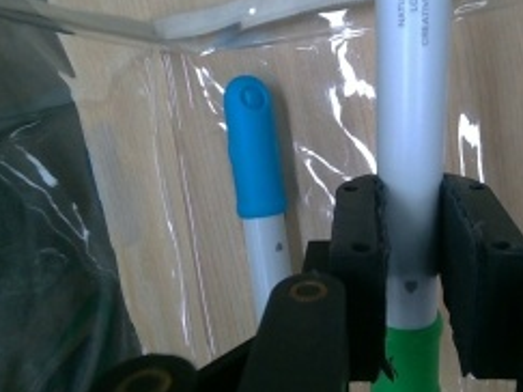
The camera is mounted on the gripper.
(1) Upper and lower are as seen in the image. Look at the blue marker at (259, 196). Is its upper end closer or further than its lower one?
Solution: closer
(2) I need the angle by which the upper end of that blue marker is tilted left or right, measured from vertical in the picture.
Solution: 6° left
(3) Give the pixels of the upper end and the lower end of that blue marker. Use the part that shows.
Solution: (247, 76) and (273, 317)
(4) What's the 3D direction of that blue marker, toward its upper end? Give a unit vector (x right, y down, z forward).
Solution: [-0.10, -0.98, -0.16]
